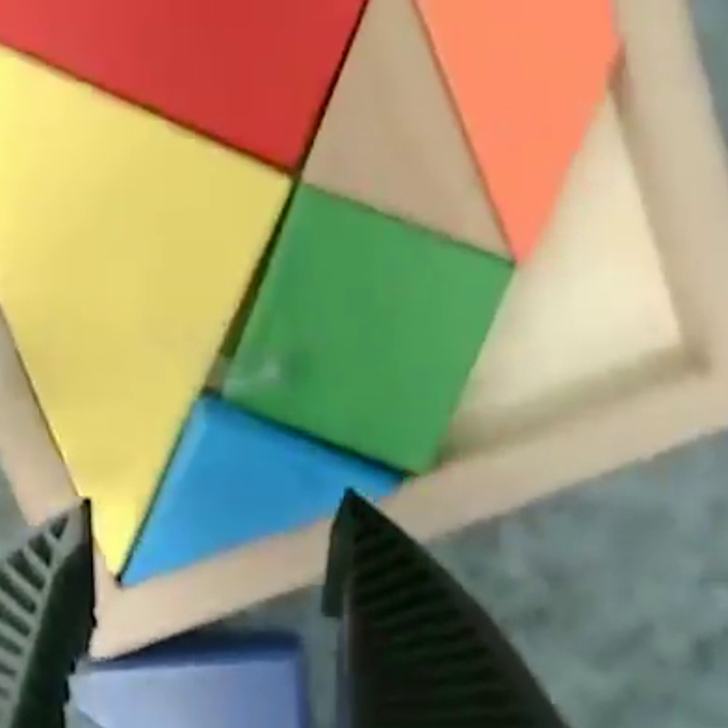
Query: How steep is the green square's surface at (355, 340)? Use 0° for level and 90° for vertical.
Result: 1°
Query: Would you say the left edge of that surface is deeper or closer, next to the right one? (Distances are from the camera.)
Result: closer
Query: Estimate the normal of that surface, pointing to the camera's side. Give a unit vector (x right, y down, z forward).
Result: x=0.18, y=0.14, z=-0.97
